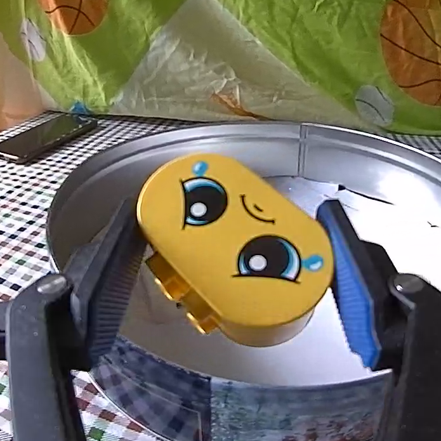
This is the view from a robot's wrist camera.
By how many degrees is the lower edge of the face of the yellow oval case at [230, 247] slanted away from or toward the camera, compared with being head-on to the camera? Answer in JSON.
{"direction": "toward", "degrees": 23}

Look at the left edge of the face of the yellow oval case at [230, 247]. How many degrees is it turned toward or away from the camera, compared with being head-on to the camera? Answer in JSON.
{"direction": "away", "degrees": 2}

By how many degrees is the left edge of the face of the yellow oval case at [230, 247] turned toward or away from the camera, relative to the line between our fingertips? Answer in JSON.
{"direction": "away", "degrees": 3}

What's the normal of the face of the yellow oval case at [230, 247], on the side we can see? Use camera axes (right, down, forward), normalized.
x=-0.06, y=-0.46, z=-0.89

